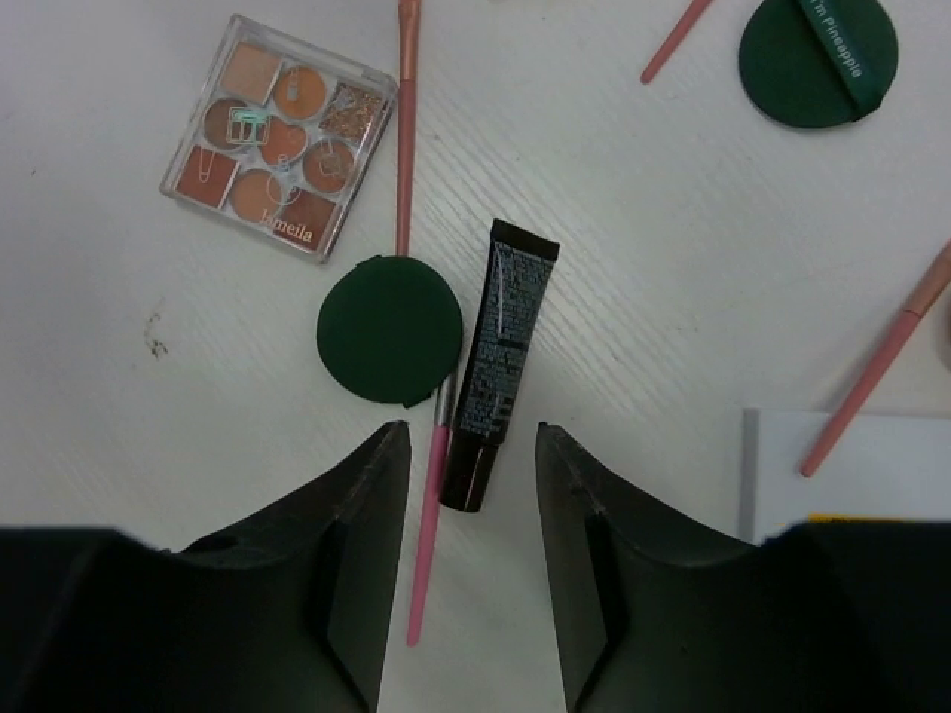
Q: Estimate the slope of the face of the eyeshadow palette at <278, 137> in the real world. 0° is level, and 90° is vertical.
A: 1 deg
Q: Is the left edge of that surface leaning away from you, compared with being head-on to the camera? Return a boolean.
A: true
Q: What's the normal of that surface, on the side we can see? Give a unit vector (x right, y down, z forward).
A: (-0.07, -0.02, -1.00)
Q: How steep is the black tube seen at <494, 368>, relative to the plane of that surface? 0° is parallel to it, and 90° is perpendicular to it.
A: 1 deg
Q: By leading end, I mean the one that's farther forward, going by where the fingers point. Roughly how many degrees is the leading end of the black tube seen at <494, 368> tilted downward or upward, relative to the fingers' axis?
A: upward by 42 deg
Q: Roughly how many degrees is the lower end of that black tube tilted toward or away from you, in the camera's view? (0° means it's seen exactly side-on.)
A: away from me by 2 deg
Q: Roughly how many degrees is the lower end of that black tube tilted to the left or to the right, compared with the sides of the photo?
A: to the left by 15 deg
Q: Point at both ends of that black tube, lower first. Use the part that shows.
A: <457, 510> and <531, 227>
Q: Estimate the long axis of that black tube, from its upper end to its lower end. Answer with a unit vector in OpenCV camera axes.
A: (-0.25, 0.97, 0.01)
